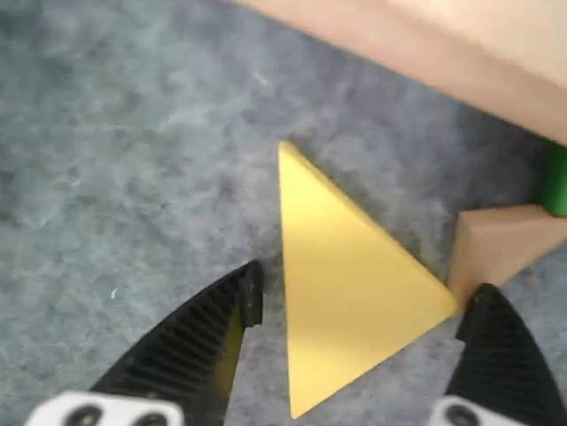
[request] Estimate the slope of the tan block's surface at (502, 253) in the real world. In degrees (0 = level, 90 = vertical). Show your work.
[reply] Normal (right, down, forward): [0.04, 0.53, -0.85]
Up: [-0.02, 0.47, -0.88]
Result: 6 degrees
